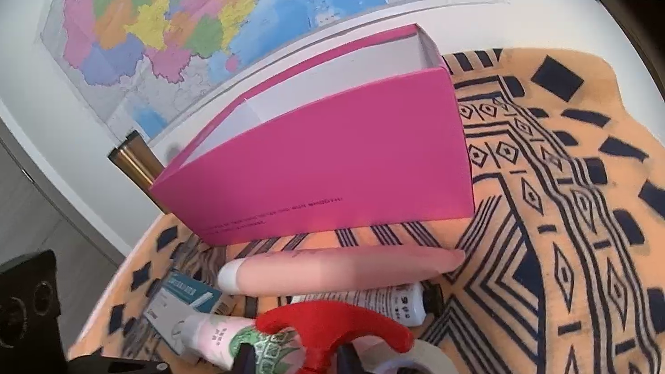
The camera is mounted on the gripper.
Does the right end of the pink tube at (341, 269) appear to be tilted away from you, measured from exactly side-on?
no

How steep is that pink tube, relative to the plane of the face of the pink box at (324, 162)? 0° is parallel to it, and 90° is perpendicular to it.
3°

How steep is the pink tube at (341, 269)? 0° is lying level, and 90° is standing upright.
0°

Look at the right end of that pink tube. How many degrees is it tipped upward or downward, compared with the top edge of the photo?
4° up

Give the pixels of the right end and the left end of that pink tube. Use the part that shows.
(465, 261) and (217, 279)

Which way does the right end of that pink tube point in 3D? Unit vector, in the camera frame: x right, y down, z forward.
x=0.89, y=-0.22, z=-0.41

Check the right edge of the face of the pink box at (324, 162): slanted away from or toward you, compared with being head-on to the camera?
toward

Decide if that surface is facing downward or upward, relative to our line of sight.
down

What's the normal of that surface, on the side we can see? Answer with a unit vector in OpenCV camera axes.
x=-0.23, y=0.64, z=-0.73

